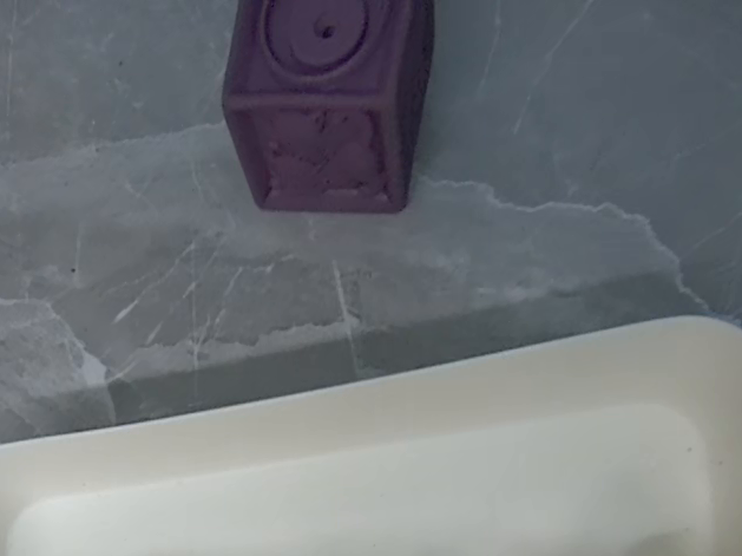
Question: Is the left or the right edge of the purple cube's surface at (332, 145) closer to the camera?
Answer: right

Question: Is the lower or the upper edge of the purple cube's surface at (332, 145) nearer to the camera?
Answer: upper

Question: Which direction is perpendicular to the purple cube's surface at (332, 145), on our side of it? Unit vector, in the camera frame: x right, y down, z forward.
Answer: x=-0.16, y=0.88, z=-0.45

